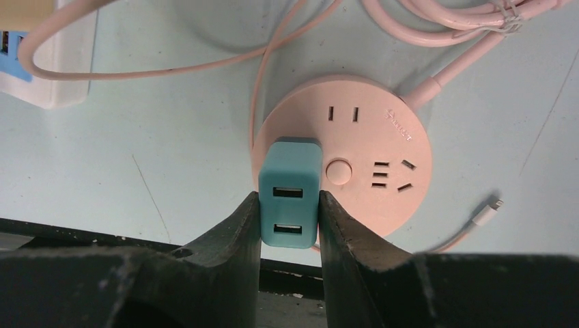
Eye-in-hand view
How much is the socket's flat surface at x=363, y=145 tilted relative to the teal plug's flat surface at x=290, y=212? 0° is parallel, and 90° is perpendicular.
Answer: 6°
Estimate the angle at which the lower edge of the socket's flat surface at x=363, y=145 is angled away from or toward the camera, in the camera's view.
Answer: Away from the camera by 15°
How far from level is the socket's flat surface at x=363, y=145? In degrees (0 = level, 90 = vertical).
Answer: 3°
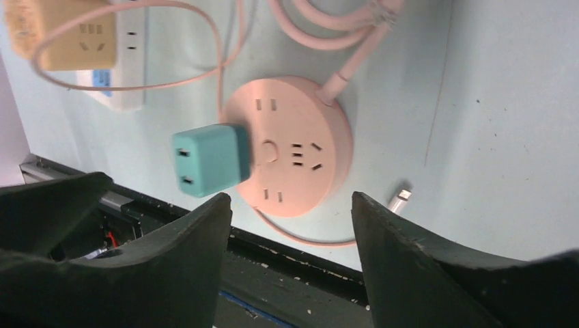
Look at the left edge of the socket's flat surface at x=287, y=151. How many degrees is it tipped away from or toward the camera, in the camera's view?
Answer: Away from the camera by 34°
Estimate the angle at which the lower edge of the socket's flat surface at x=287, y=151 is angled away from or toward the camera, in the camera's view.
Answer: Away from the camera by 16°
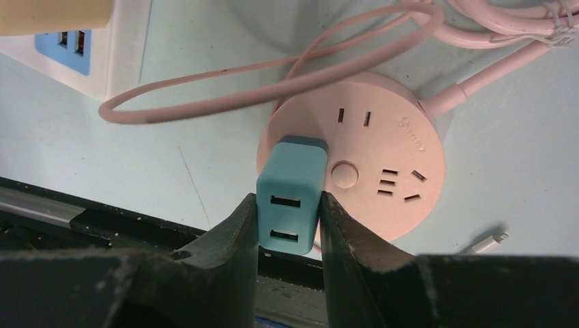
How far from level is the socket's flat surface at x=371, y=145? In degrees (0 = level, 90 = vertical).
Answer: 4°
